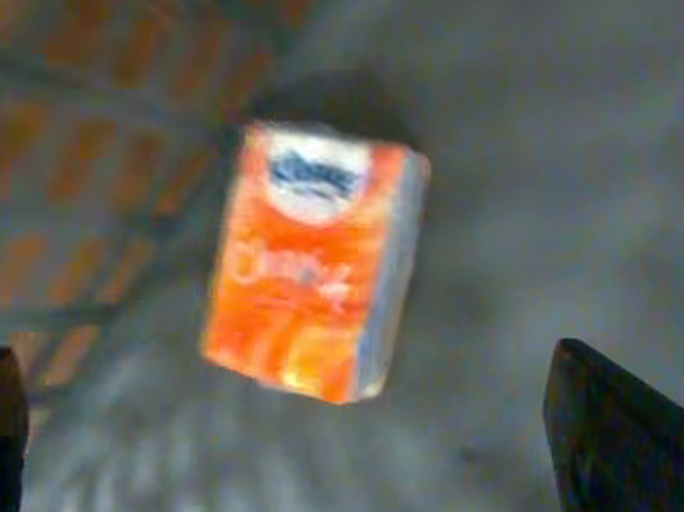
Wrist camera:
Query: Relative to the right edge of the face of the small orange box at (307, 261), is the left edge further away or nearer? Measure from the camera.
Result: Further away.
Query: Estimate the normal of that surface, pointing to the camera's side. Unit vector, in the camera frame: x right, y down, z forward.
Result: (-0.34, 0.02, -0.94)
